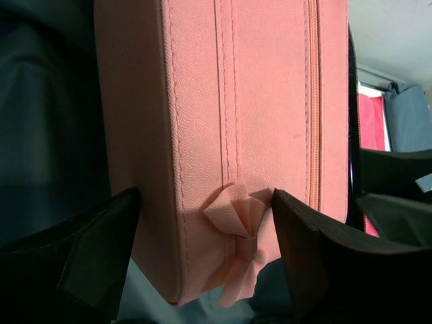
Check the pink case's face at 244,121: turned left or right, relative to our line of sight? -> Right.
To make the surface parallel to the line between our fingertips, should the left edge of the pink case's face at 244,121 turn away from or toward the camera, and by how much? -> Turn it away from the camera by 34 deg.
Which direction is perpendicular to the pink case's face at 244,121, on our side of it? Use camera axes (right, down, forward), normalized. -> (0.55, 0.08, -0.83)
